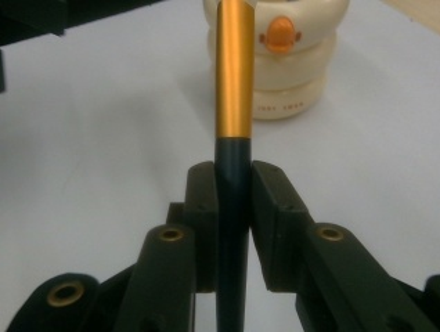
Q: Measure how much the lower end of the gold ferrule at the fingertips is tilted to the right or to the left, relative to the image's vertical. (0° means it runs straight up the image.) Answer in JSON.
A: {"direction": "left", "degrees": 2}
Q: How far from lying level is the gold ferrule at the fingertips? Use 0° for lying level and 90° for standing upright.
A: 37 deg
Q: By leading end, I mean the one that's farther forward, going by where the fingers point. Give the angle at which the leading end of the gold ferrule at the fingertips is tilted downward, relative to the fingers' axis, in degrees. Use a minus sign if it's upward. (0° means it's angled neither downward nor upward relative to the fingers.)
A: -74
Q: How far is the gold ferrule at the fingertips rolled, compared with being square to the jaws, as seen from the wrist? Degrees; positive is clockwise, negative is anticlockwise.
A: 1
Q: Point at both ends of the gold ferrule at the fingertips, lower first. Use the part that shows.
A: (233, 137) and (237, 0)
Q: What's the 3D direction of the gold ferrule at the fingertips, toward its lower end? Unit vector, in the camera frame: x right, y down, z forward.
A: (-0.03, 1.00, 0.04)
